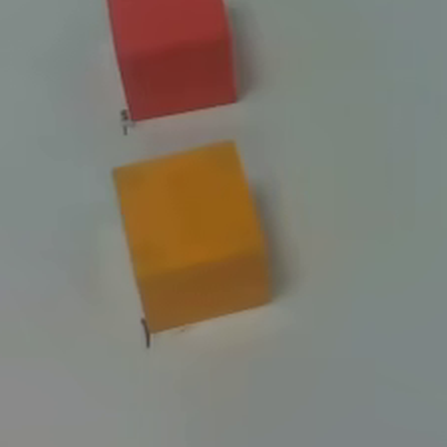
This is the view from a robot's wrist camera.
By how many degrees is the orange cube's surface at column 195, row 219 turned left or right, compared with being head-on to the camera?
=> left by 2°
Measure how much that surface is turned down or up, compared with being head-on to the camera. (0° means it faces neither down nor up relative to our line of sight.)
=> up by 30°
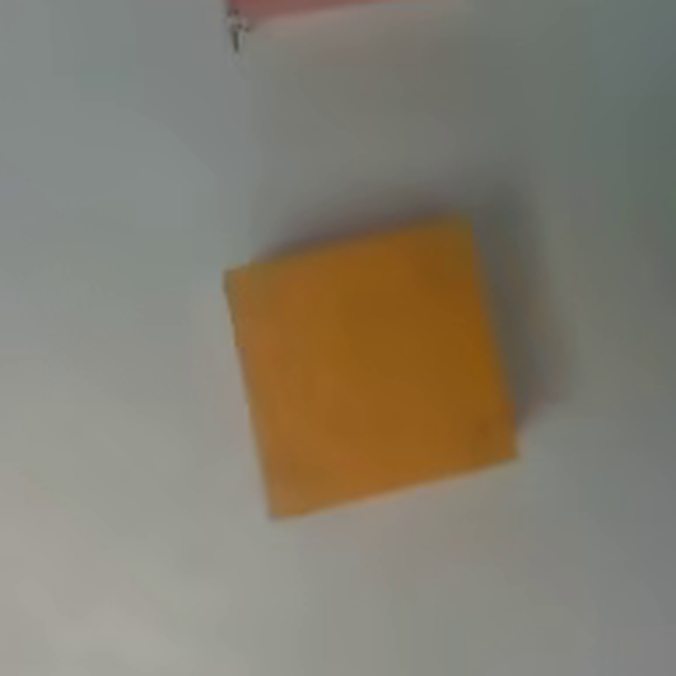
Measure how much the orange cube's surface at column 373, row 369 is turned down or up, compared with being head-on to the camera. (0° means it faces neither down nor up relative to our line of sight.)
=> up by 1°
